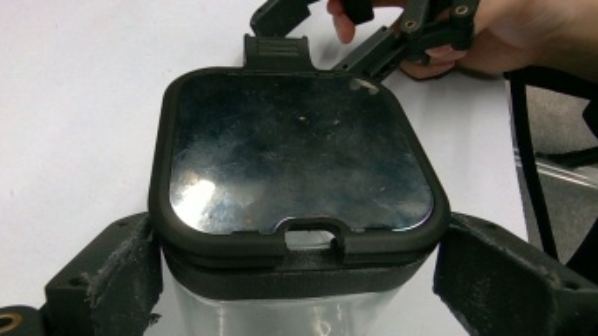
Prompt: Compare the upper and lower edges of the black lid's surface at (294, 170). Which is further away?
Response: The upper edge.

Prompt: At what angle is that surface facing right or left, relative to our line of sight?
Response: 10 deg right.

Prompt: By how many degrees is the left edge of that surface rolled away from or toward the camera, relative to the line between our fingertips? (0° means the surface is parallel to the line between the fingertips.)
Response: 4 deg toward the camera.

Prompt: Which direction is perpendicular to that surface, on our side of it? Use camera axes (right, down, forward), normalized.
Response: [0.14, -0.67, -0.73]

